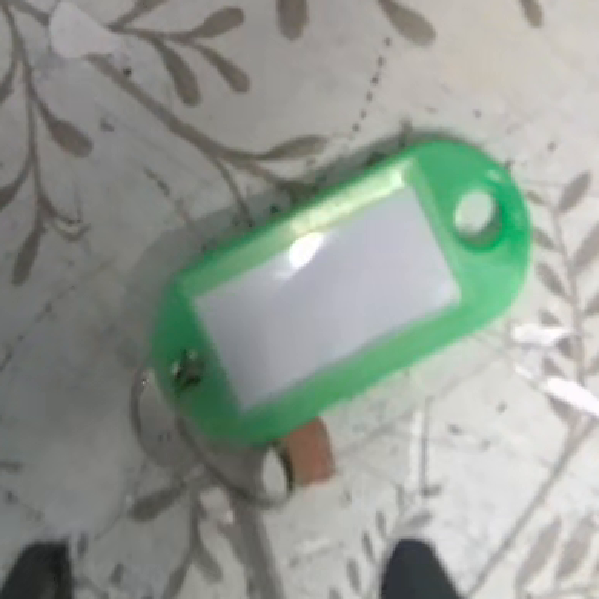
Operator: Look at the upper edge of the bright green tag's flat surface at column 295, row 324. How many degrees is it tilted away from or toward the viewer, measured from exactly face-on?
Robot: toward by 19°
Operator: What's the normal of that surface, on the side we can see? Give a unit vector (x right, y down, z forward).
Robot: [0.00, 0.30, -0.95]
